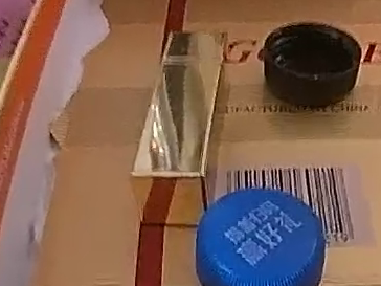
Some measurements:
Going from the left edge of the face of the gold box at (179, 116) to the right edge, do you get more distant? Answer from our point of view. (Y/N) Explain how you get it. Normal (right, down, forward): [-0.09, -0.78, -0.62]
Result: N
